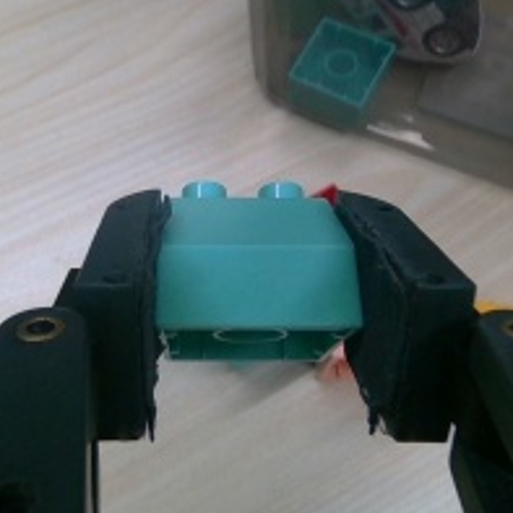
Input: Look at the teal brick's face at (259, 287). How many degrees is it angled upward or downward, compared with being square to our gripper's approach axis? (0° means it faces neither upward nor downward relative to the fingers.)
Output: Upward by 41°.
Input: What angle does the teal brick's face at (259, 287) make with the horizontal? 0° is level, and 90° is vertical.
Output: 7°.
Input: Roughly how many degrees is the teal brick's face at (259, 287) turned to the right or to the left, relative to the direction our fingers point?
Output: To the right by 2°.
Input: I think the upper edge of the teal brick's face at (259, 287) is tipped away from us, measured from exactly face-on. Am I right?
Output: Yes.
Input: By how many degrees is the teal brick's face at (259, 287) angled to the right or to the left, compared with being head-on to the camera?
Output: To the right by 7°.
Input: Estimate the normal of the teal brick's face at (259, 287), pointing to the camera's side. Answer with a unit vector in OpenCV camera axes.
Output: (0.12, -0.32, -0.94)
